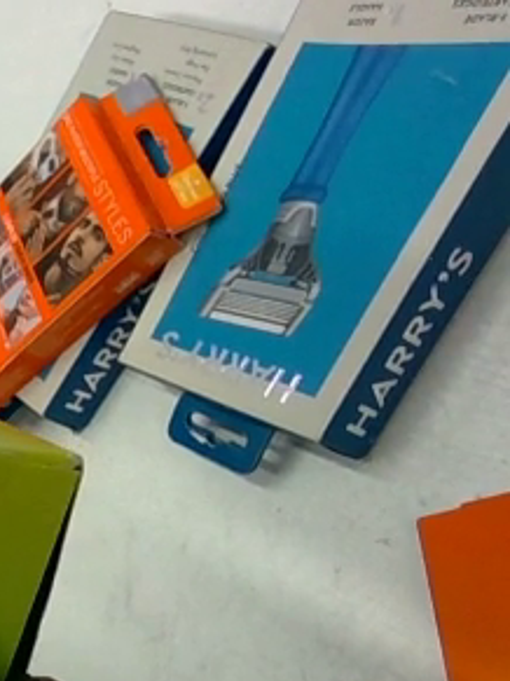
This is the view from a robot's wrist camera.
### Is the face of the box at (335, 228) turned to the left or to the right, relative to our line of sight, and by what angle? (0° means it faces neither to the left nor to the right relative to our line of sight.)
Left by 32 degrees

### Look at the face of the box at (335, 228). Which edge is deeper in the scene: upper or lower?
Upper

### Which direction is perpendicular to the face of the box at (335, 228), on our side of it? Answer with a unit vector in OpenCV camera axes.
(-0.52, -0.32, -0.79)

